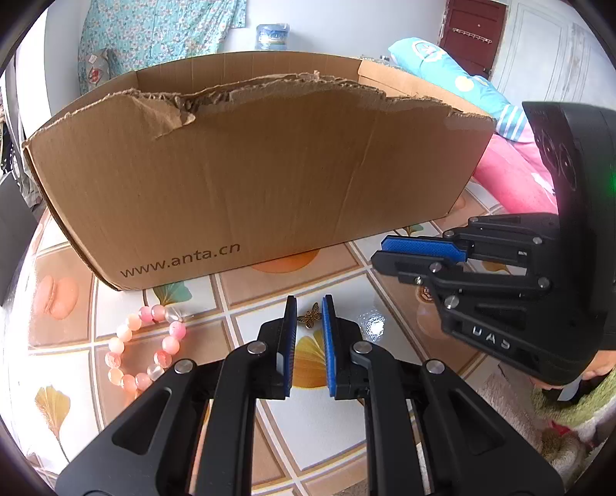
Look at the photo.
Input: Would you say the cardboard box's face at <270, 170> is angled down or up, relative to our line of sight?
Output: Down
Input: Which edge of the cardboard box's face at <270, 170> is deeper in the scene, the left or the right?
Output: Right
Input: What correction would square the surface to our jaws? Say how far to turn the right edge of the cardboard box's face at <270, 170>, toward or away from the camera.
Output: Turn it toward the camera by 22°
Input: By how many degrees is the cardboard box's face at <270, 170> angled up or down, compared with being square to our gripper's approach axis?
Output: Down by 39°
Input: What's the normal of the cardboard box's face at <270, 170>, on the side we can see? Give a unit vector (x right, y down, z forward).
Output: x=0.37, y=0.76, z=-0.53
